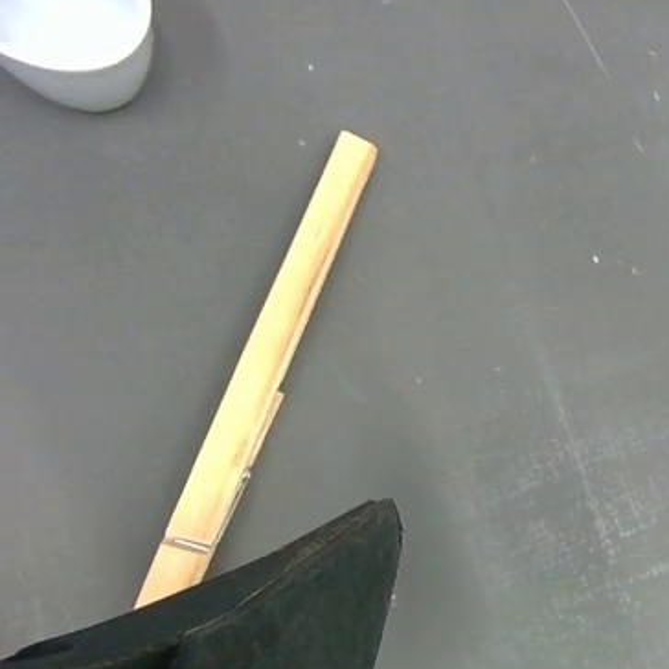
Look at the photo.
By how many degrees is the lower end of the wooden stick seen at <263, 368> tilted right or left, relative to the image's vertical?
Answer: Left by 23°
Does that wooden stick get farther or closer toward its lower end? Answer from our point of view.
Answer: Closer
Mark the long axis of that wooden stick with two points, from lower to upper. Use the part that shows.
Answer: <161, 613> and <360, 138>
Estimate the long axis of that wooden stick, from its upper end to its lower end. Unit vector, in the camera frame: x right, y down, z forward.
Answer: [-0.35, 0.89, -0.28]
